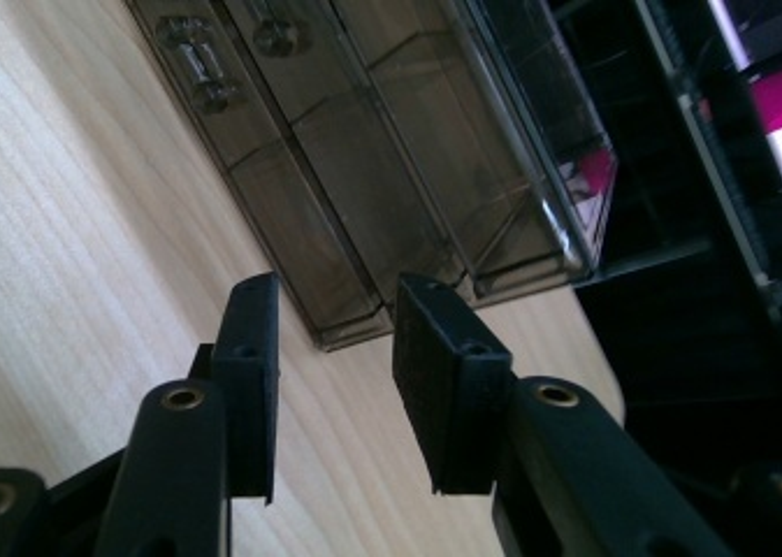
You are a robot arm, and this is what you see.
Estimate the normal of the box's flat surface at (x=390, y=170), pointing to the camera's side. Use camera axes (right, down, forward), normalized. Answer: [-0.36, 0.37, -0.86]
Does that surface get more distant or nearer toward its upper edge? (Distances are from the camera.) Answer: Nearer.
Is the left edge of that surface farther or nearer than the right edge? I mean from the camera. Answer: Farther.
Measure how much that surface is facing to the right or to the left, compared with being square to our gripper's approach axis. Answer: 32° left.
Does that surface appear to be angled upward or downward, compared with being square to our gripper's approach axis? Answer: Down.
